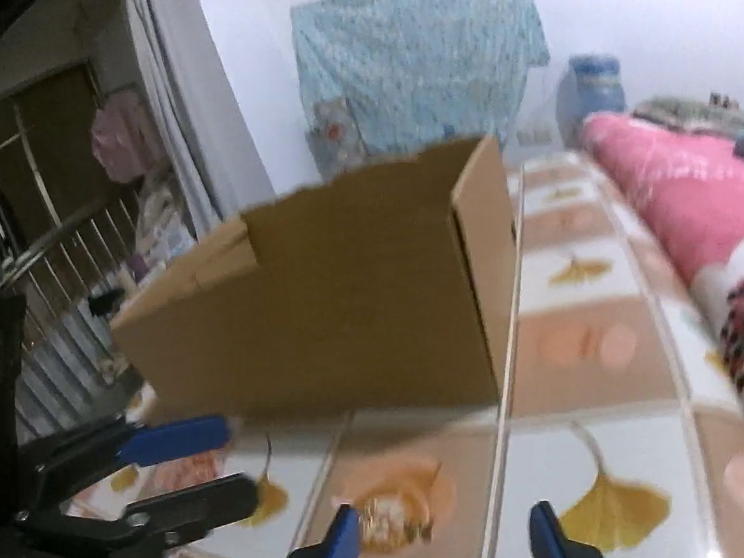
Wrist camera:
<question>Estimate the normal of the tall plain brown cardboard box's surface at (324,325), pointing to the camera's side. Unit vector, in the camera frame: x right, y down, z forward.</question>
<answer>x=-0.30, y=0.54, z=-0.79</answer>
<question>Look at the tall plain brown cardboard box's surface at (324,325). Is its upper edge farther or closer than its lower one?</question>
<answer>Closer.</answer>
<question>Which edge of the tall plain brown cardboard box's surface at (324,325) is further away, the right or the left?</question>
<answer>The left edge.</answer>
